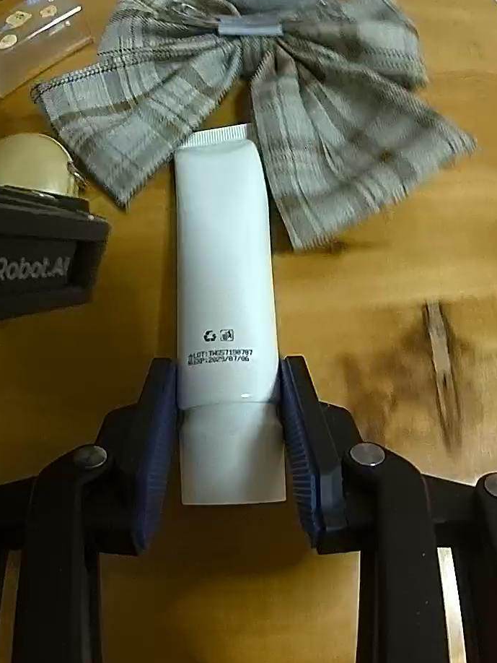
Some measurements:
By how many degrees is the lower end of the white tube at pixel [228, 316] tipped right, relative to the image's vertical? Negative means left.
2
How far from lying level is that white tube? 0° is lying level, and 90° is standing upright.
0°
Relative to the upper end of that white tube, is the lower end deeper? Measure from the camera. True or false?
false
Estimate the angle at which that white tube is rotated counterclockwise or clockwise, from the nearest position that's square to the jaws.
counterclockwise by 3°
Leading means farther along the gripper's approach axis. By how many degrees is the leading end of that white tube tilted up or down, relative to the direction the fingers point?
up by 48°
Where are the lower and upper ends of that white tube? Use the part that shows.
[236, 505] and [220, 125]
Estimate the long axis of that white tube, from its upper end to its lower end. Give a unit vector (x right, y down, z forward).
[0.06, 0.95, -0.29]
